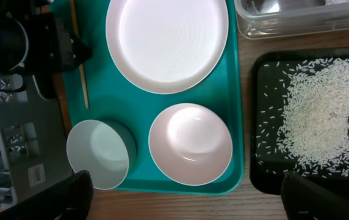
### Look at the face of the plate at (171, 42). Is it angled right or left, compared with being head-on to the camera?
Left

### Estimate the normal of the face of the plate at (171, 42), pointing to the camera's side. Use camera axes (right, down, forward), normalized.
x=-0.31, y=0.17, z=-0.94

